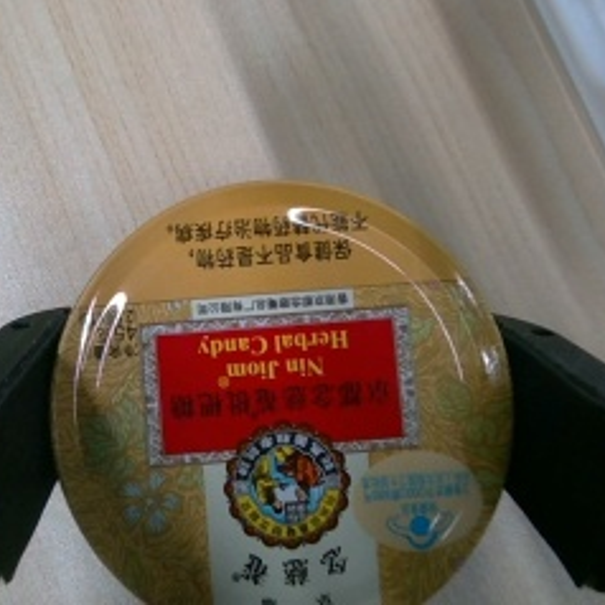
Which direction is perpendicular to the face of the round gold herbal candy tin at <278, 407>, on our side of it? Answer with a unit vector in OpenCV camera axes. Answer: x=0.16, y=-0.07, z=-0.99
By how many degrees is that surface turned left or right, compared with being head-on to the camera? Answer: right by 7 degrees
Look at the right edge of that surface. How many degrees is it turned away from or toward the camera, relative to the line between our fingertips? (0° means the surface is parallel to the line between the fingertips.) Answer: 0 degrees
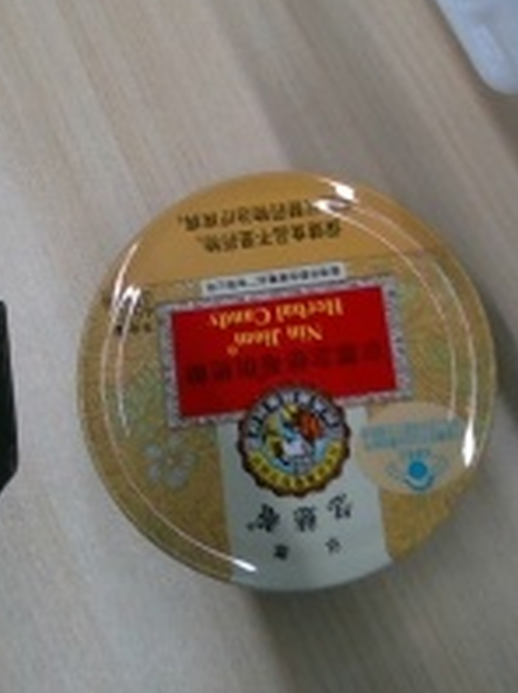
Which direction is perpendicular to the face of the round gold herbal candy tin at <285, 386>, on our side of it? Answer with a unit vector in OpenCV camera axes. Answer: x=-0.04, y=-0.14, z=-0.99
